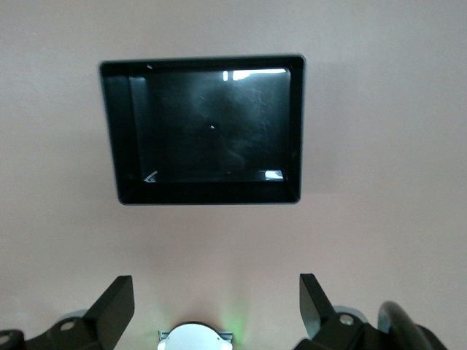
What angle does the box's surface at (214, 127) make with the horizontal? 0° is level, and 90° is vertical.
1 degree
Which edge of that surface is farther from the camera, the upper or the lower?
Lower
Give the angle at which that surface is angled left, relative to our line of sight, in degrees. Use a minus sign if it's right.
7
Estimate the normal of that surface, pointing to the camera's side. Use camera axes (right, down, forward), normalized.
[-0.06, 0.30, -0.95]
